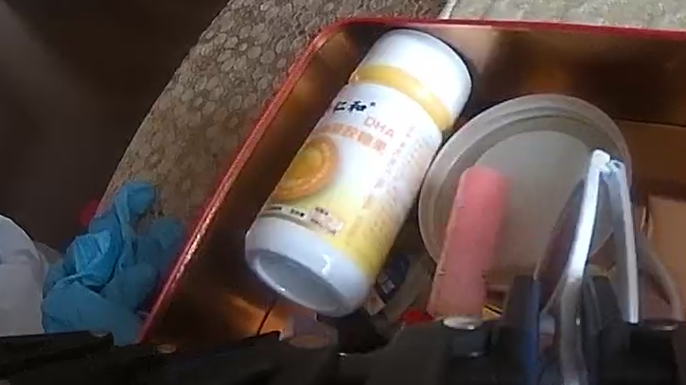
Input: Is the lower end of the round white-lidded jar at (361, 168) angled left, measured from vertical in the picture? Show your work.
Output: Ends: lower (289, 299); upper (438, 39)
Result: yep
